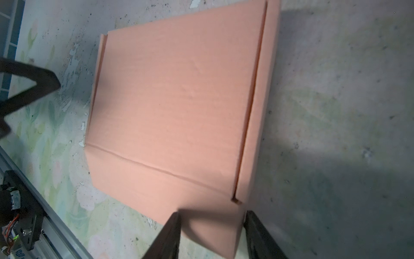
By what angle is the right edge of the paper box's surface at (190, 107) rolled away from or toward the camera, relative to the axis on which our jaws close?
toward by 25 deg
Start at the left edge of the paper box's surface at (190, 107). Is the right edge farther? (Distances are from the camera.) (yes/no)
no
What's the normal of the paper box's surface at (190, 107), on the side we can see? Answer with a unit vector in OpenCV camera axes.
[-0.43, -0.11, -0.89]
